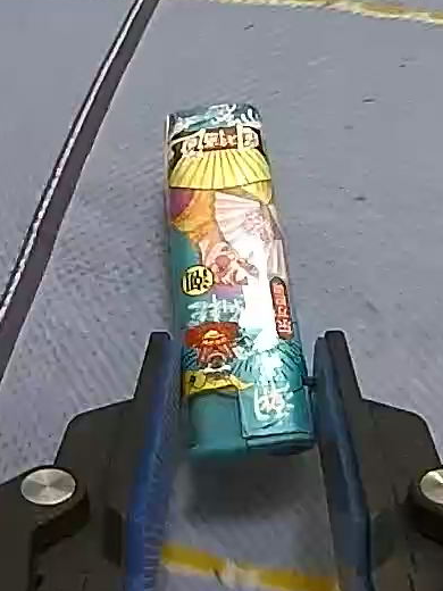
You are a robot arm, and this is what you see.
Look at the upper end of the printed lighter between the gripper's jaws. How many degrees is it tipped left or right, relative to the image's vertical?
Left by 7°.
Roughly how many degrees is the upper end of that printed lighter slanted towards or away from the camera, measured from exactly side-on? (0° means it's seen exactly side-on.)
Away by 31°.
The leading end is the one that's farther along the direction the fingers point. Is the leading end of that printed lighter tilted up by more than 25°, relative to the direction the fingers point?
Yes.
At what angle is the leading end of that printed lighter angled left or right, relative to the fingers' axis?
Left by 8°.
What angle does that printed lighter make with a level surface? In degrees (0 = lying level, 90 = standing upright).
0°.
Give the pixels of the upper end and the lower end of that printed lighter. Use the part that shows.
210,106 and 252,457
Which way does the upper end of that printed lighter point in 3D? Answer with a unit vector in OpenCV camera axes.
(-0.10, -0.88, 0.47)
